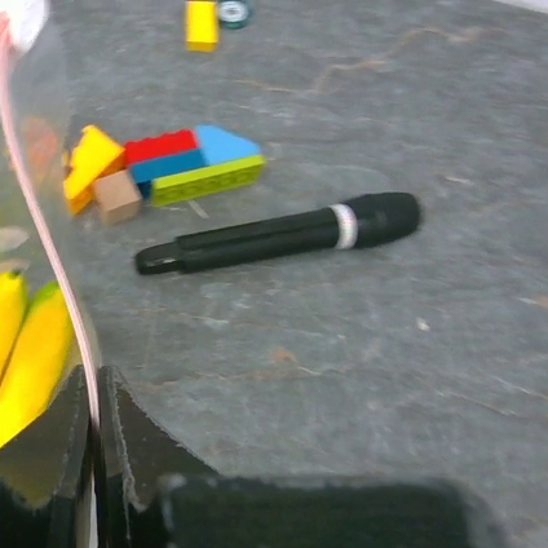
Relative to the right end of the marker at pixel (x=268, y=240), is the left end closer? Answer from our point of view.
Yes

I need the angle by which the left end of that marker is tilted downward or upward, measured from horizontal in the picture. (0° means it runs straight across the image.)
Down by 10 degrees

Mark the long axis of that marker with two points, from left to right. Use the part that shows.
(x=135, y=264) and (x=421, y=212)

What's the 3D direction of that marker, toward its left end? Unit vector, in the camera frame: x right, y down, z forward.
x=-0.94, y=0.17, z=-0.31

